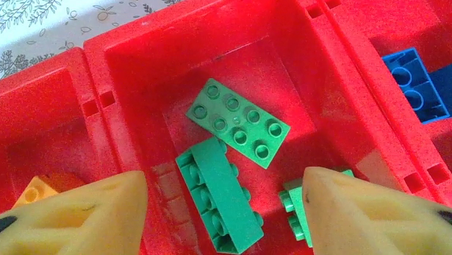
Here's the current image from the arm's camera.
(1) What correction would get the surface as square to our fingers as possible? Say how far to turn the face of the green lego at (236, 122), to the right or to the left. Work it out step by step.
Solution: Normal (right, down, forward): (-0.04, -0.09, -1.00)
Fingers: (-0.02, -0.58, 0.81)
Result: turn it right by 3°
